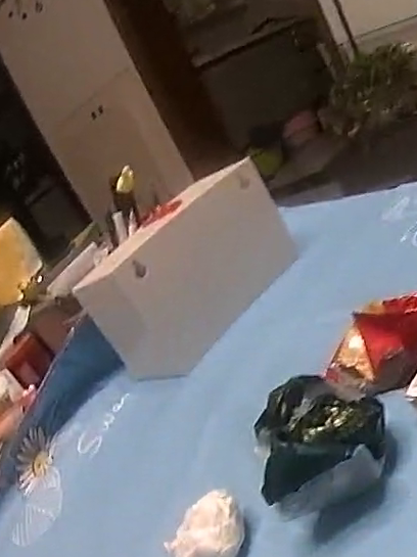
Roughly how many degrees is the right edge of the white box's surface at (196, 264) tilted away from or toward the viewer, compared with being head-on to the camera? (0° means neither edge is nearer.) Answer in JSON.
{"direction": "away", "degrees": 33}
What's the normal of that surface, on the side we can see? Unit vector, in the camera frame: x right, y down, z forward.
x=0.55, y=-0.13, z=-0.82
